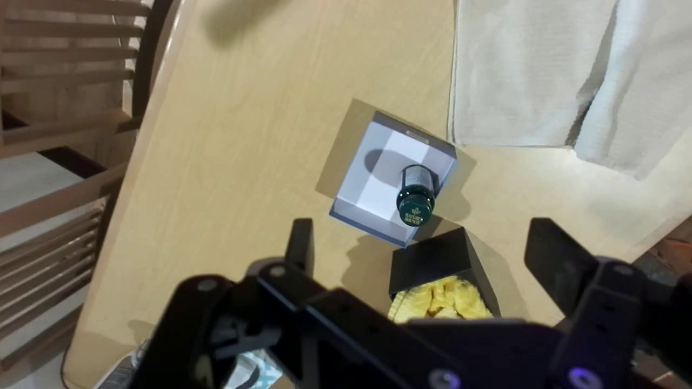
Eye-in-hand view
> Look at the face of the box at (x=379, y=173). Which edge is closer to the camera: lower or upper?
the upper edge
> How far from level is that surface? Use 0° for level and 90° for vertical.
1°
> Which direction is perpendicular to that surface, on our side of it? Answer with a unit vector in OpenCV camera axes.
[-0.17, 0.43, -0.89]
